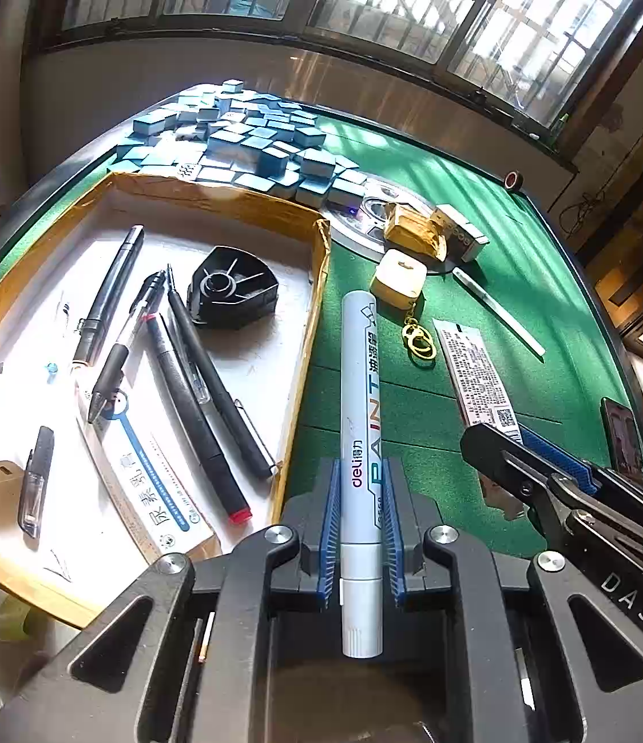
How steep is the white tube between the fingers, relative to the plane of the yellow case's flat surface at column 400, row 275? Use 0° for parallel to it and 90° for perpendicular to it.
6°
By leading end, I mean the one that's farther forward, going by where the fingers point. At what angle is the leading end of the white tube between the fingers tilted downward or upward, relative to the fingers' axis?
48° upward
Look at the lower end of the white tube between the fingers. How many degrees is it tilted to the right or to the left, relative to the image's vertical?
0°
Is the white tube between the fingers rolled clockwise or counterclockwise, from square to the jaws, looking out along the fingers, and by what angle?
0°
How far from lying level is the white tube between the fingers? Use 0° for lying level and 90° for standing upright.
8°
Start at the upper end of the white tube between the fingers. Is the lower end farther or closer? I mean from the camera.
closer
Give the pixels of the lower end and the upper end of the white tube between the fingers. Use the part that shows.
column 361, row 657 and column 359, row 291
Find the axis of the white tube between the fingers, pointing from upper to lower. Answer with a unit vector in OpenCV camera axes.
x=-0.04, y=0.89, z=-0.45
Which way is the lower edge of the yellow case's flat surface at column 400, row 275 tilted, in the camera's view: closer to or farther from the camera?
closer to the camera
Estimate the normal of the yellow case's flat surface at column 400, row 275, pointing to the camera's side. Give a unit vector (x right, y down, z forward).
x=0.23, y=-0.53, z=-0.82
